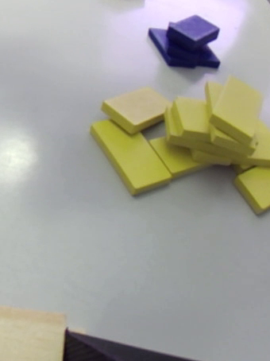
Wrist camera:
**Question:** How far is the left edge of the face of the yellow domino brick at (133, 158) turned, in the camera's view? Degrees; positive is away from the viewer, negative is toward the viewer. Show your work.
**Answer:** Normal (right, down, forward): x=0.20, y=-0.58, z=-0.79
Result: -14

